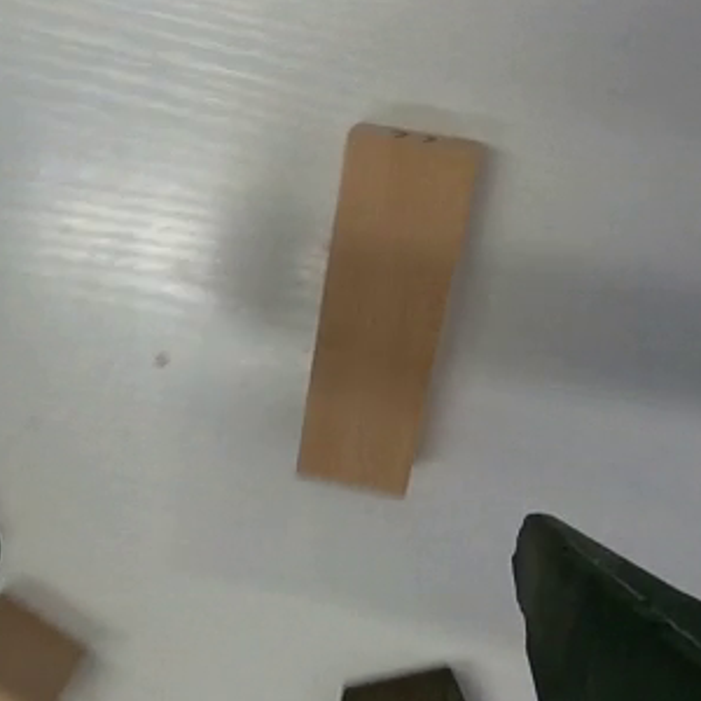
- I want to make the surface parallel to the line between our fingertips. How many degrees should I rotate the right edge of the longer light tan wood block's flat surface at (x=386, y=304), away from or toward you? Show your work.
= Normal (right, down, forward): [-0.11, 0.35, -0.93]
Line between the fingertips: [1.00, 0.00, 0.06]
Result: turn it away from me by 10 degrees
